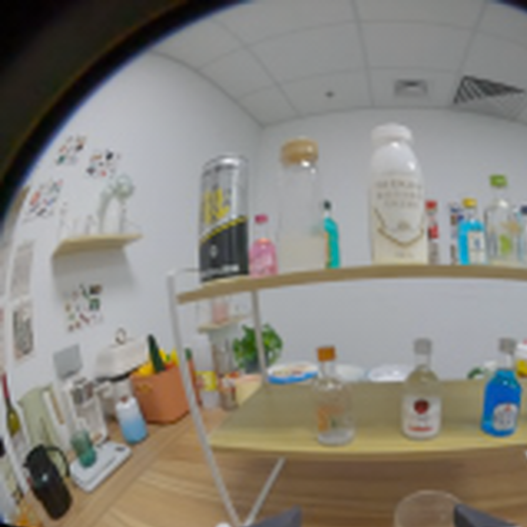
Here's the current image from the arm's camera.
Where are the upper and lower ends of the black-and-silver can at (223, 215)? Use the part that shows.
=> (228, 156) and (224, 276)
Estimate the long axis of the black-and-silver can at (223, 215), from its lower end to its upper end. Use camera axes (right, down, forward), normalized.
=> (-0.08, -0.99, 0.10)
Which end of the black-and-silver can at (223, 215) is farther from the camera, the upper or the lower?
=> Upper
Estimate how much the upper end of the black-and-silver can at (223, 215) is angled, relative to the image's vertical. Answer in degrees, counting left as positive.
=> -2
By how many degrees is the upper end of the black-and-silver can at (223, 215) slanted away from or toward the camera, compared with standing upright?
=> 1 degree away
